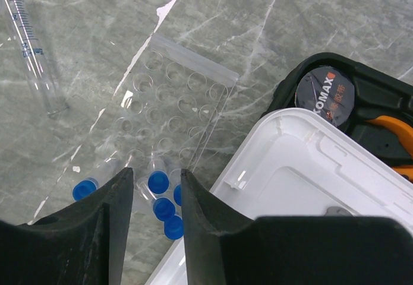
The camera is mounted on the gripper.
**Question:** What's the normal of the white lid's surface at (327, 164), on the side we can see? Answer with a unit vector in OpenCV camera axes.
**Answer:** x=0.21, y=0.16, z=-0.96

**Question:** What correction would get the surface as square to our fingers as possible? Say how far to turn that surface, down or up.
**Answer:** Turn it down by 41°.

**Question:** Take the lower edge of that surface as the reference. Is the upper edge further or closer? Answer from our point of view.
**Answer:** Closer.

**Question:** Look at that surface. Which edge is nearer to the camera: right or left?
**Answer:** Left.

